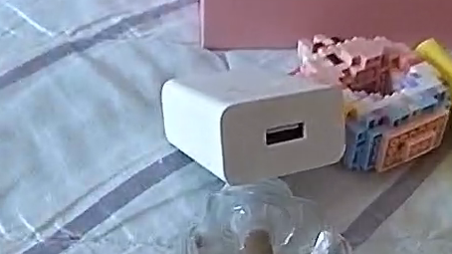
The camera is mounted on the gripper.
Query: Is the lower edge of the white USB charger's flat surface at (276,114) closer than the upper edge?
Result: no
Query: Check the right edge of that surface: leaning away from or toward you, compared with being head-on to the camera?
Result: away
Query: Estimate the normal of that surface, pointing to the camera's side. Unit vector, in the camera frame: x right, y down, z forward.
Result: x=0.40, y=0.19, z=-0.90
